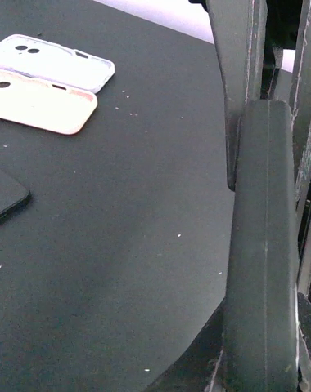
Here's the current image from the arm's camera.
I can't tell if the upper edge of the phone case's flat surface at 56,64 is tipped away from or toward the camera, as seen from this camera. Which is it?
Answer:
away
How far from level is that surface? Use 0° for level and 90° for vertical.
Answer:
0°
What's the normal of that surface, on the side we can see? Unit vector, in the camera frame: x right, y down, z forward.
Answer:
[-0.02, -0.61, -0.79]
